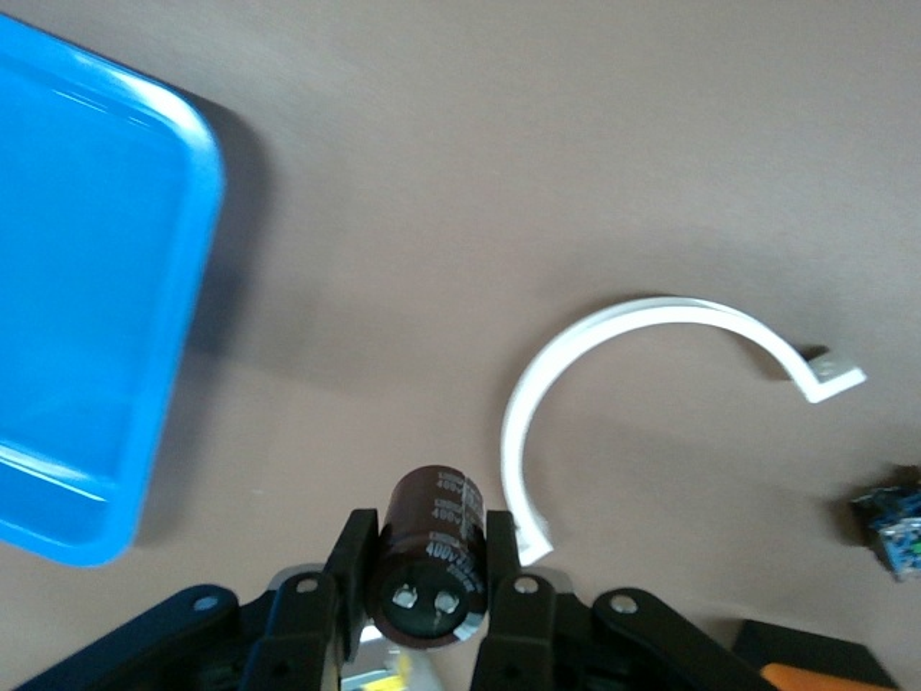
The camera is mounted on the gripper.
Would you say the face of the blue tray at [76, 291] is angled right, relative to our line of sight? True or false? false
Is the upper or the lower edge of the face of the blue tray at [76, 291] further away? lower
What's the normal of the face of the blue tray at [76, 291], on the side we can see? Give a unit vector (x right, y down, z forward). x=-0.09, y=0.27, z=-0.96
